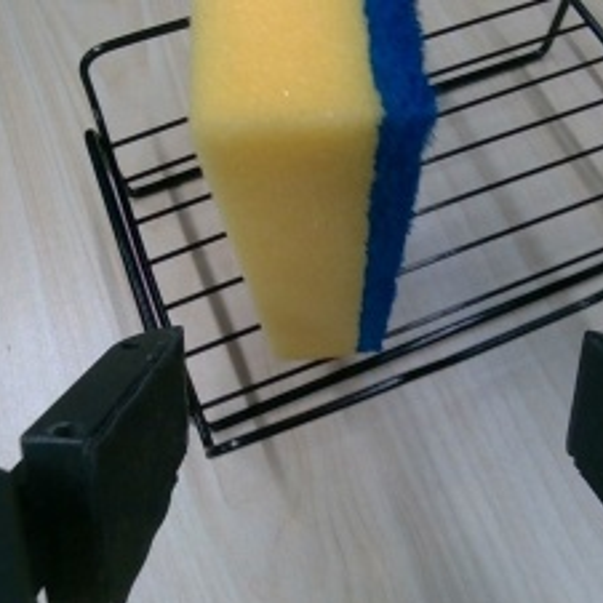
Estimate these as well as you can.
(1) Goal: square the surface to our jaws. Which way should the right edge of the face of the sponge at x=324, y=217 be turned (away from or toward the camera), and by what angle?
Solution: Turn it 5° toward the camera
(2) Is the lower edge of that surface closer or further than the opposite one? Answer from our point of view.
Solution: Further
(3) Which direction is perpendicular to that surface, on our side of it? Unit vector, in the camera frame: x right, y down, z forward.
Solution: (0.07, 0.92, -0.39)
